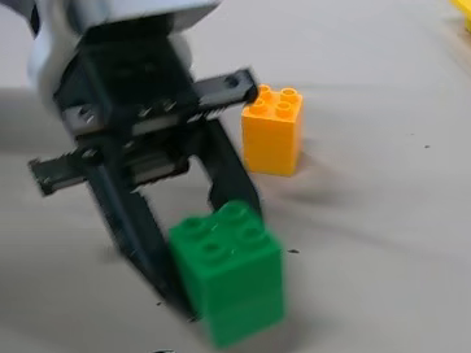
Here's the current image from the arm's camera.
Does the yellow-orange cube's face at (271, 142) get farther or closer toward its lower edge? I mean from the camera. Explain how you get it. Normal (right, down, forward): x=-0.18, y=0.59, z=-0.79
Result: Farther.
